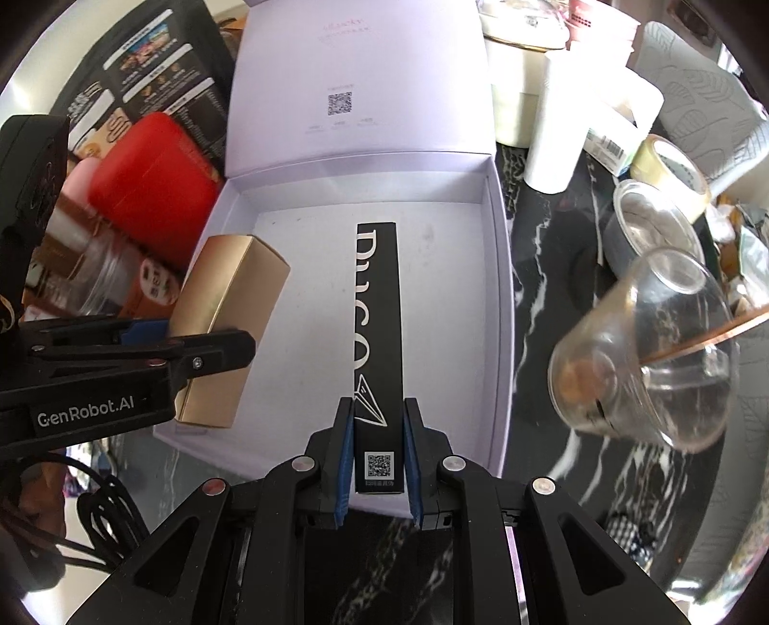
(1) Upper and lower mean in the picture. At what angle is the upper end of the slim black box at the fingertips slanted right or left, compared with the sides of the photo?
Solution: left by 1°
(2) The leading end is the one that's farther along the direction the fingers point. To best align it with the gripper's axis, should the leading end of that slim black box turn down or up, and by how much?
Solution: turn it down by 56°
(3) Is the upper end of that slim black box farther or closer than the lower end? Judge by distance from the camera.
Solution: farther
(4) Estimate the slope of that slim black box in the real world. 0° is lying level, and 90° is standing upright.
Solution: 3°
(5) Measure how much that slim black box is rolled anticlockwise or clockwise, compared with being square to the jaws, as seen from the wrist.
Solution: anticlockwise by 2°
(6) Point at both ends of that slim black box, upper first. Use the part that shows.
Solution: (x=374, y=223) and (x=381, y=493)
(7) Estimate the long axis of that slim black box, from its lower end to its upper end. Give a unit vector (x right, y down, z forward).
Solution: x=-0.03, y=-0.92, z=0.38
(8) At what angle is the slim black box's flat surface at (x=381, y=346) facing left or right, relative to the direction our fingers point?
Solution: left by 6°
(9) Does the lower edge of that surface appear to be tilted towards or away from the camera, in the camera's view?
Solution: towards the camera
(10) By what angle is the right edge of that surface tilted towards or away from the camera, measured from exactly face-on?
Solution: towards the camera by 4°
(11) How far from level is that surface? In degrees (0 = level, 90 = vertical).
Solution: 6°
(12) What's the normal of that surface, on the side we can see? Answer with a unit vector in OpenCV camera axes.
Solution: x=-0.06, y=-0.37, z=-0.93
